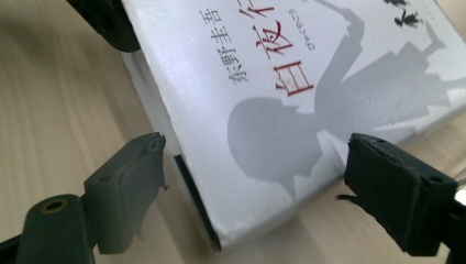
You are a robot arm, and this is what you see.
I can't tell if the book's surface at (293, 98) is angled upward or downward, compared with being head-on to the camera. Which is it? Up.
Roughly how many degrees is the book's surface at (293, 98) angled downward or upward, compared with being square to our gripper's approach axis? 34° up.
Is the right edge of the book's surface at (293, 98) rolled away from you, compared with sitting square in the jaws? Yep.
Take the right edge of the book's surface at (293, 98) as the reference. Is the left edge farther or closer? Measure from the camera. Closer.
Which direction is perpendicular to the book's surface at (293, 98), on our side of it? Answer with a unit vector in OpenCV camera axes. x=0.29, y=-0.26, z=-0.92
